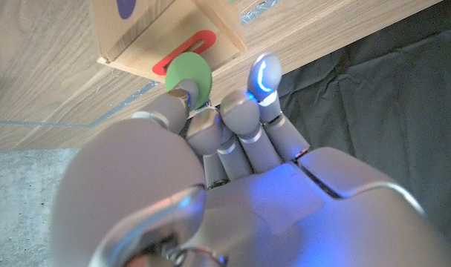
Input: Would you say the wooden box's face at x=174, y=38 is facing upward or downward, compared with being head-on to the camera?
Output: Downward
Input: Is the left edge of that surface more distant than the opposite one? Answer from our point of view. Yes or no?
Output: No
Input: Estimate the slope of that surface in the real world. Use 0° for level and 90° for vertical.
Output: 1 degree
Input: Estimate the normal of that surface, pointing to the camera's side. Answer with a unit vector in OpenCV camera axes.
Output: x=0.24, y=0.96, z=-0.16
